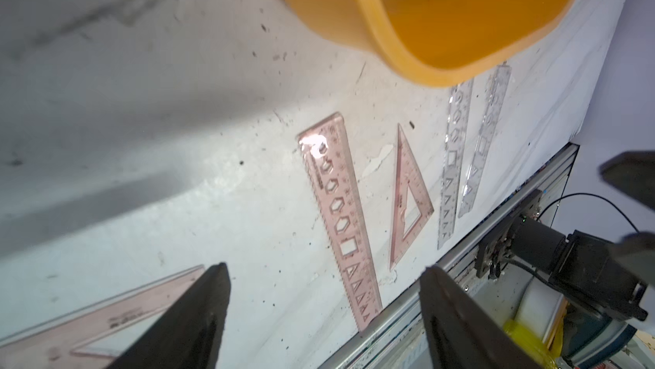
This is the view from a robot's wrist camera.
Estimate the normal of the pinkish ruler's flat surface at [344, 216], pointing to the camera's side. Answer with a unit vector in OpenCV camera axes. [0.57, 0.44, -0.69]
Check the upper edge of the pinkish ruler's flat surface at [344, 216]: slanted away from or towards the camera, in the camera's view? towards the camera
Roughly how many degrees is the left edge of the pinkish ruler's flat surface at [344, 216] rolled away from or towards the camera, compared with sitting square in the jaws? towards the camera by 35°
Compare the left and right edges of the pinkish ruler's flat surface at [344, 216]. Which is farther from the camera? the right edge
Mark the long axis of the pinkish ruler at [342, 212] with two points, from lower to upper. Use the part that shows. [370, 328] and [319, 117]
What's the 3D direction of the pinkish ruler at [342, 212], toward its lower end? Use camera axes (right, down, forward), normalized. [0.21, 0.73, 0.64]
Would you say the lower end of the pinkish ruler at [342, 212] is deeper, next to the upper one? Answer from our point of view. yes
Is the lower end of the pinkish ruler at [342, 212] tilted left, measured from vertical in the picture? no
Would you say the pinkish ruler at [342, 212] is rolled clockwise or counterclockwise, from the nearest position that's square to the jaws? counterclockwise
